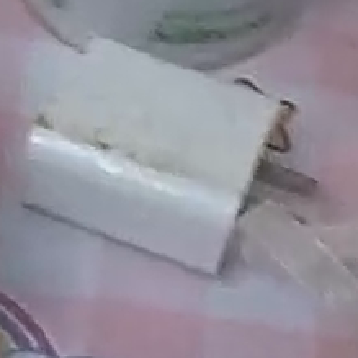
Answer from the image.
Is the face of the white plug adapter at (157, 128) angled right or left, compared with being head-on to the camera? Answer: right
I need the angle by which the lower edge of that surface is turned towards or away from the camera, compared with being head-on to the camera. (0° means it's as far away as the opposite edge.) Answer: towards by 42°
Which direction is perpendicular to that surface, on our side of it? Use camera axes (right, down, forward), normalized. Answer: [0.16, -0.63, -0.76]
